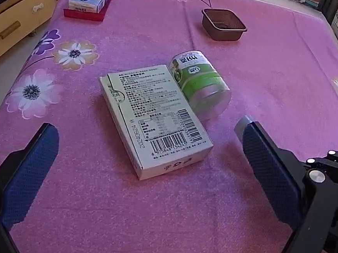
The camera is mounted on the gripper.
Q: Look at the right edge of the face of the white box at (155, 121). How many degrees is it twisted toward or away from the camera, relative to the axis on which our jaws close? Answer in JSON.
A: {"direction": "away", "degrees": 5}
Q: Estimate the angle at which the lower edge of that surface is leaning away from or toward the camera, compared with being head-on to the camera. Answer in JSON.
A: {"direction": "toward", "degrees": 34}
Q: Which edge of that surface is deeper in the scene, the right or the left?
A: Right
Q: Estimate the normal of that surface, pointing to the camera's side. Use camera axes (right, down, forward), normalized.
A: (0.18, -0.54, -0.83)
